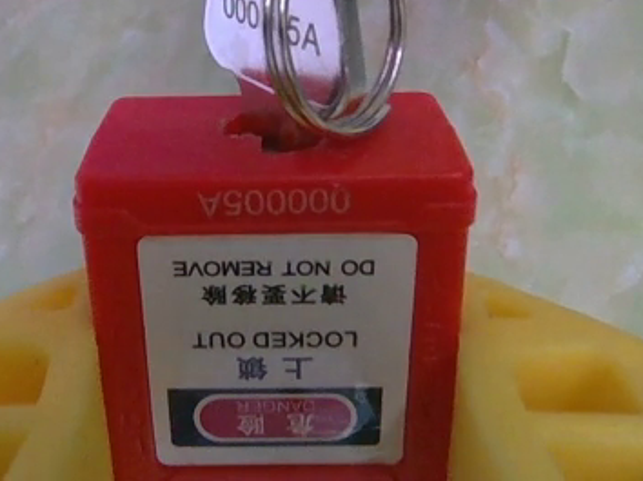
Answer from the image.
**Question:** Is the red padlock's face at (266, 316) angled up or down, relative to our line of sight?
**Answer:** Down

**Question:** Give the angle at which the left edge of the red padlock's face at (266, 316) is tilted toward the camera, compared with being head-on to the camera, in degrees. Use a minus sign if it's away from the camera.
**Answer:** 0

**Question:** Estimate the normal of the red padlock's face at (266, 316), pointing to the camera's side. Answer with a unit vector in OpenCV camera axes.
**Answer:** [0.07, 0.53, -0.85]

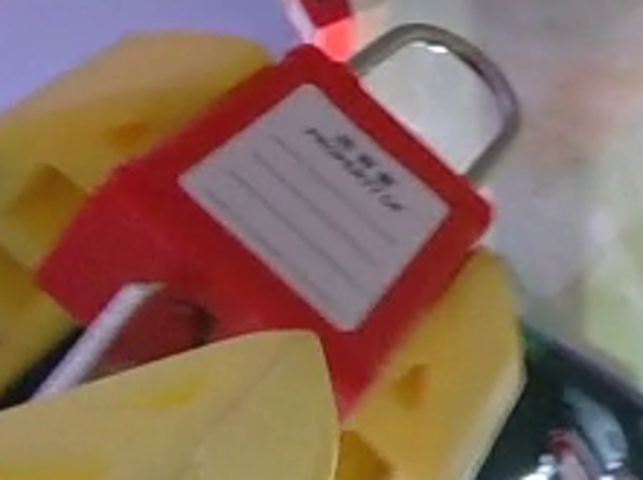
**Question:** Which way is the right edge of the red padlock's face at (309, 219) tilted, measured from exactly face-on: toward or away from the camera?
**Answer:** Away from the camera

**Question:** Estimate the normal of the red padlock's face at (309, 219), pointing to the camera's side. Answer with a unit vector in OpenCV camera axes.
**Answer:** [0.46, -0.54, -0.70]

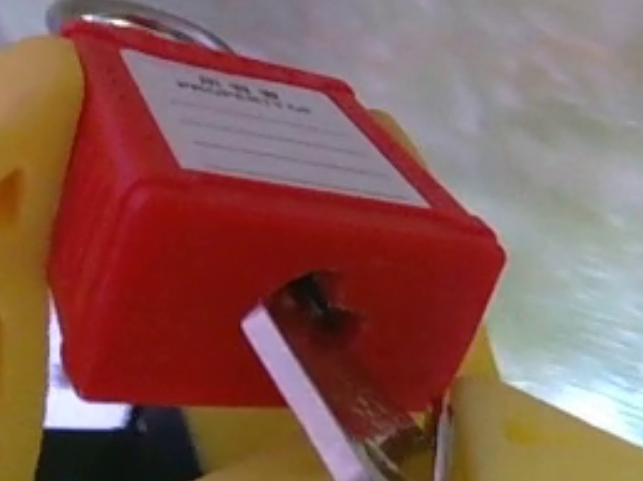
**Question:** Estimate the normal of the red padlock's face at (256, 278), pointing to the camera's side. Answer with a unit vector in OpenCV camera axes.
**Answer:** [0.27, 0.52, -0.81]

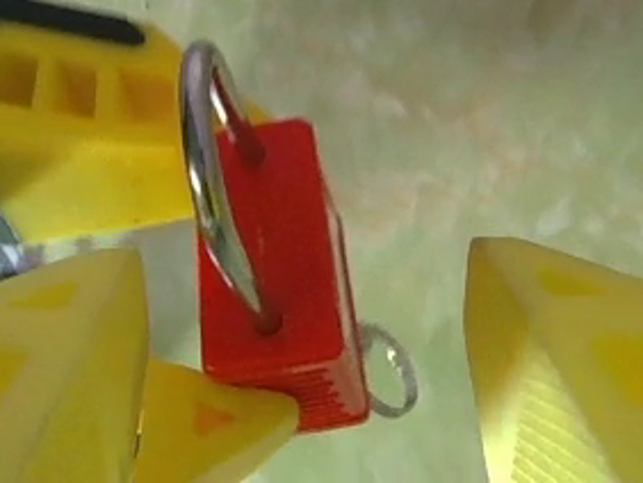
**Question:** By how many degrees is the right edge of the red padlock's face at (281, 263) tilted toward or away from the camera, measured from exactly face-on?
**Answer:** Toward the camera by 9 degrees

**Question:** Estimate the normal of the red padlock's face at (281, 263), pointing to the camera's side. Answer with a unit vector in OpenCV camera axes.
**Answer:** [-0.11, -0.32, -0.94]

